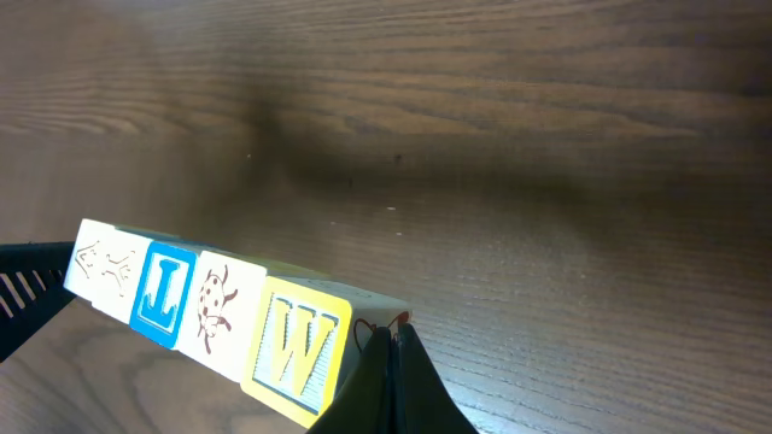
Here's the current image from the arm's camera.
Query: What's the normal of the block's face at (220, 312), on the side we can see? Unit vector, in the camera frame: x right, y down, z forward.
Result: x=-0.46, y=-0.21, z=-0.86
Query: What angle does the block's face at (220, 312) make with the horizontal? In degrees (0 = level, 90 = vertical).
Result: 4 degrees.
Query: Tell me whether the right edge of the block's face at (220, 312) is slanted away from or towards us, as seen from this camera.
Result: Towards us.
